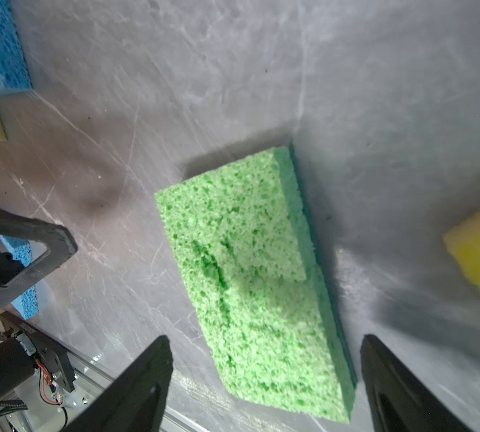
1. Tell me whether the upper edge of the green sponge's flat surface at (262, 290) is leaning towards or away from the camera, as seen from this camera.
towards the camera
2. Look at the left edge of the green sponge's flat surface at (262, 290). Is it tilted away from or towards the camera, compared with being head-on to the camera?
away from the camera
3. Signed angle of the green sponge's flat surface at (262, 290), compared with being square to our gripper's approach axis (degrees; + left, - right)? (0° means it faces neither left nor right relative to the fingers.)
27
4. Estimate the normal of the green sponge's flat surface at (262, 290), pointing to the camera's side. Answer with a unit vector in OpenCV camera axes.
(-0.53, 0.29, -0.80)
